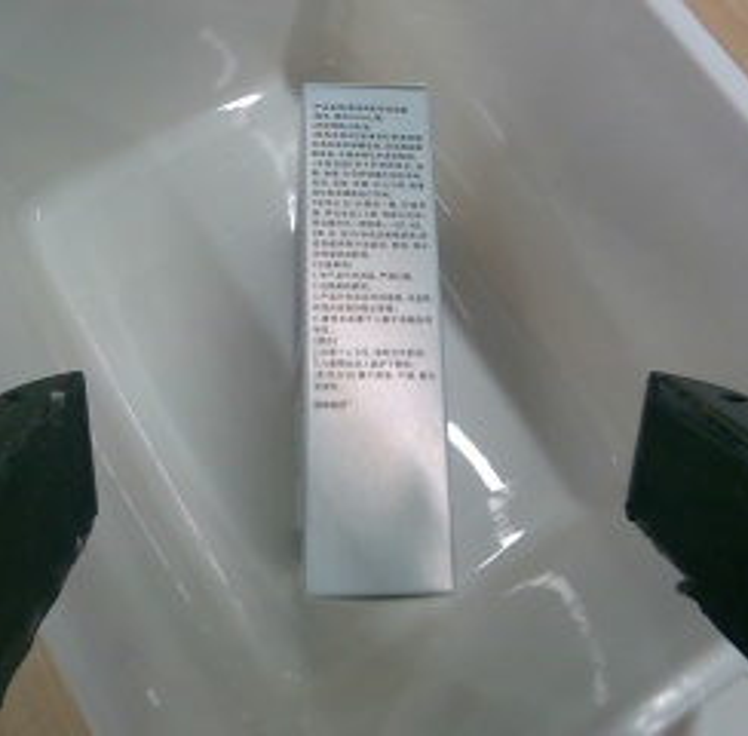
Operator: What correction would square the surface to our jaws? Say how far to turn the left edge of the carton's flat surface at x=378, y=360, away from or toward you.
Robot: Turn it away from me by 2 degrees
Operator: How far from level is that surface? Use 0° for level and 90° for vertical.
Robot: 2 degrees
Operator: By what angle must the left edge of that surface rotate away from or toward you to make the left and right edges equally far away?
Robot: Turn it away from me by 9 degrees
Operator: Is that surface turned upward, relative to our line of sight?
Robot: Yes
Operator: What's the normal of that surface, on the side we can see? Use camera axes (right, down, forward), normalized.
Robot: (0.14, -0.24, -0.96)
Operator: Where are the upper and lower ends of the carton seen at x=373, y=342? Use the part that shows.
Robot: x=364, y=80 and x=380, y=597
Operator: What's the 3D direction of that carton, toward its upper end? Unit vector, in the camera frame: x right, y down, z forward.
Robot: (-0.03, -0.97, 0.23)
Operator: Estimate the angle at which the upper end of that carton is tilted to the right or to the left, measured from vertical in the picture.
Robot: To the left by 2 degrees
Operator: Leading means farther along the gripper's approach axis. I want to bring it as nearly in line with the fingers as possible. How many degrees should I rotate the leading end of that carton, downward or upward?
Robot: Turn it downward by 58 degrees
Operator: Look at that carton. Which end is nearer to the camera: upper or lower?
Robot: The lower end
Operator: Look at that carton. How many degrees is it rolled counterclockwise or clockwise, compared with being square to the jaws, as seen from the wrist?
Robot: Counterclockwise by 1 degree
